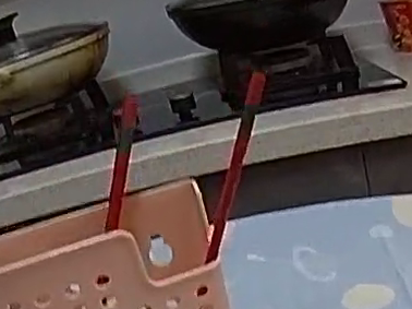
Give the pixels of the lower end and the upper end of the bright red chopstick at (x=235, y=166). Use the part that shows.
(x=209, y=263) and (x=260, y=70)
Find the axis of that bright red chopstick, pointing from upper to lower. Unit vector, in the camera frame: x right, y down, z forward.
x=-0.25, y=0.97, z=0.04
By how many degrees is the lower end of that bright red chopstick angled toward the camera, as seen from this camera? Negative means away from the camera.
-3
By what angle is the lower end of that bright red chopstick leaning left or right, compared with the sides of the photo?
Left by 15°
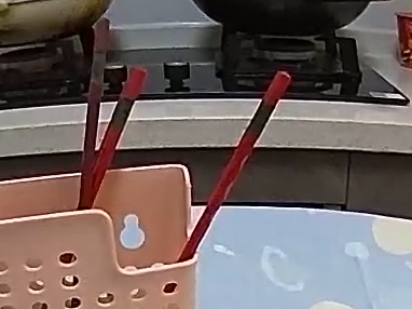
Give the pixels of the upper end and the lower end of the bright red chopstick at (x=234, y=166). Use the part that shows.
(x=286, y=71) and (x=181, y=263)
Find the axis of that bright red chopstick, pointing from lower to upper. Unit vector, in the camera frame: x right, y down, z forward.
x=0.46, y=-0.88, z=-0.09
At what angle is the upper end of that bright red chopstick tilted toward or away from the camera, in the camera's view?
Toward by 5°
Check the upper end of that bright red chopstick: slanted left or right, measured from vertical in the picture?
Right
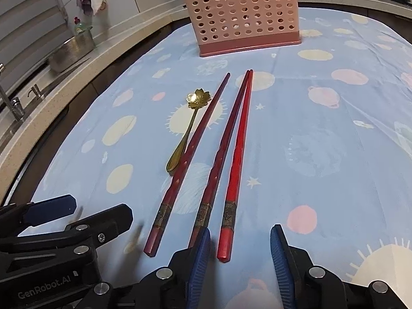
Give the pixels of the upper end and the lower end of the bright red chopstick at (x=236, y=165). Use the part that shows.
(x=251, y=70) and (x=223, y=262)
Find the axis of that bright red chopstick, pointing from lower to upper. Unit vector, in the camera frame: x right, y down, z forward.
x=0.20, y=-0.73, z=0.65
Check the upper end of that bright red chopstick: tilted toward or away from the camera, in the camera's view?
Away
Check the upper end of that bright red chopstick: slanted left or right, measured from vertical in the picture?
Right
